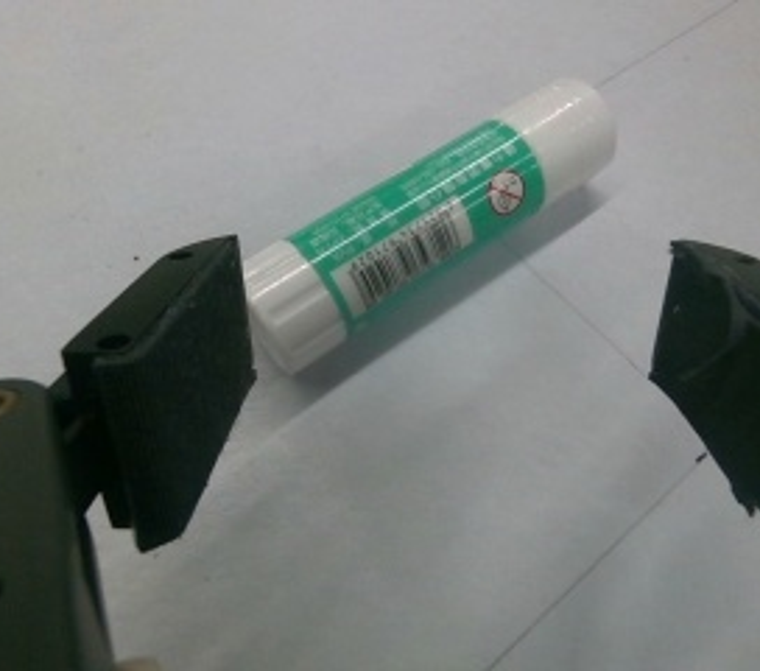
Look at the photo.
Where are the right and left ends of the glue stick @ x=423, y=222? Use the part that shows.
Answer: x=606, y=107 and x=252, y=330
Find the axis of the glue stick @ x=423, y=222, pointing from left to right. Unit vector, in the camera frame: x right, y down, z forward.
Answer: x=0.80, y=-0.55, z=0.25
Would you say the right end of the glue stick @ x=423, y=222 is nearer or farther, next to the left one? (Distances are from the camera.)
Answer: farther
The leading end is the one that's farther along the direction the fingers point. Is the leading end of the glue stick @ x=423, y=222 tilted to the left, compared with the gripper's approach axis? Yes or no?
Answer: no
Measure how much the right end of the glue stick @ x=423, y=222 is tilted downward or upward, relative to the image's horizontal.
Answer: up by 32 degrees
